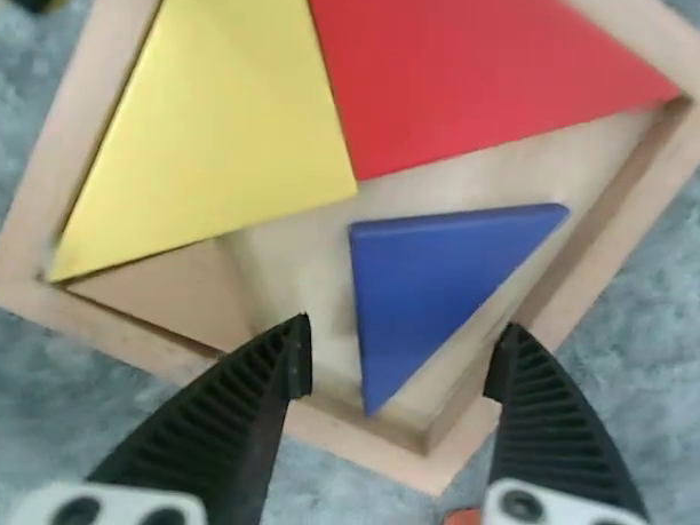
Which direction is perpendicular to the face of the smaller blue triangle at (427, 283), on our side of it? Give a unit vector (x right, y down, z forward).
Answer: x=0.10, y=0.42, z=-0.90
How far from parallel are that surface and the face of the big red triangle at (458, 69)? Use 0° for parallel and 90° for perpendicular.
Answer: 5°
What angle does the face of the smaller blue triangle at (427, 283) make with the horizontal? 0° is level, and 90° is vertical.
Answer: 6°
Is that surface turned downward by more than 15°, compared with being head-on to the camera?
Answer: Yes
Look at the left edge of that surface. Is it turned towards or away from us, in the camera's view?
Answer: Towards us
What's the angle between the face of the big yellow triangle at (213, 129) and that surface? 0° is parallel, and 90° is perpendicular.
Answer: 8°
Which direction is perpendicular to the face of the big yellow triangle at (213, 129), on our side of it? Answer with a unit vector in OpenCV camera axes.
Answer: x=0.01, y=0.32, z=-0.95
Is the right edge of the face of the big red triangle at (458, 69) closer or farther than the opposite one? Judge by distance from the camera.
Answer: Farther
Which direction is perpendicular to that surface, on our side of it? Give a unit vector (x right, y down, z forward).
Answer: x=0.08, y=0.34, z=-0.94
